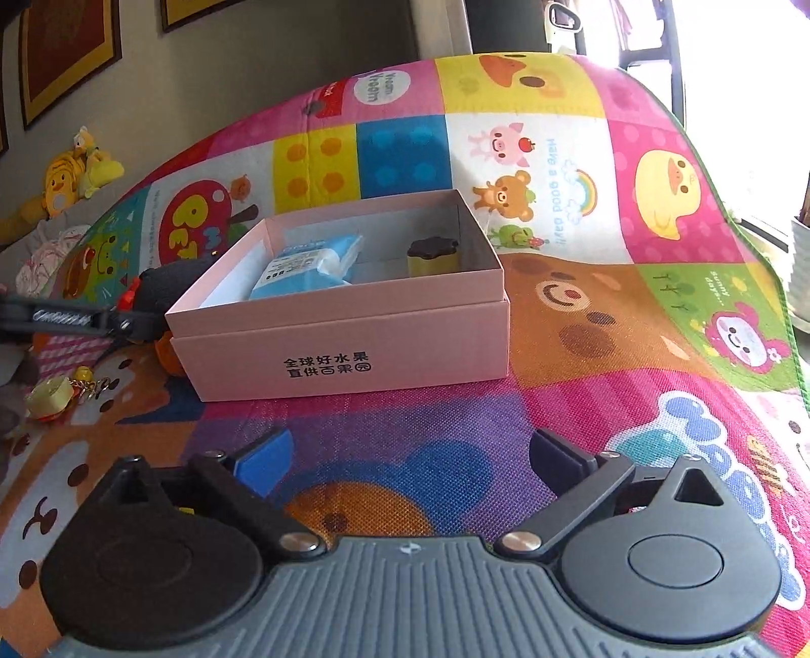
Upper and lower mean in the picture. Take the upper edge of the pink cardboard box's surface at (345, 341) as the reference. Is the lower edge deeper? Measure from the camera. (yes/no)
Yes

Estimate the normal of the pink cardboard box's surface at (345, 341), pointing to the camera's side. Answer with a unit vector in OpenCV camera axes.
[-0.02, 0.50, -0.87]

